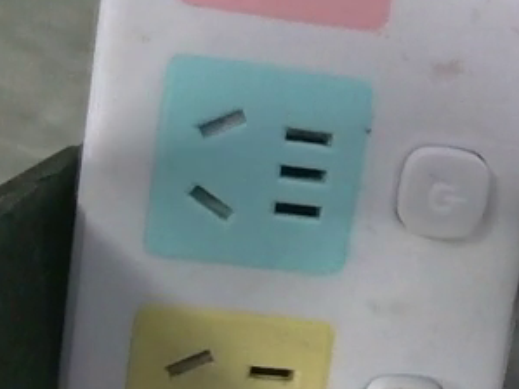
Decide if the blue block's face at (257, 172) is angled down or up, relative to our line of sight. Down
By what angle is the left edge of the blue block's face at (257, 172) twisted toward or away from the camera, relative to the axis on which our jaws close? Toward by 4 degrees
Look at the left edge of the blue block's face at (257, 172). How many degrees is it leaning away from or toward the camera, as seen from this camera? Away by 3 degrees
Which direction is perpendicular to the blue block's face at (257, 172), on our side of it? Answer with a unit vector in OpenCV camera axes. [-0.04, 0.27, -0.96]
